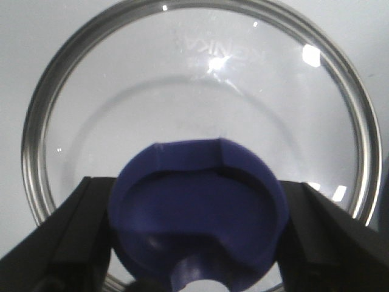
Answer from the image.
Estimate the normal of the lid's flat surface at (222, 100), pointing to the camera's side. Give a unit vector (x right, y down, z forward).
[0.01, 0.19, -0.98]
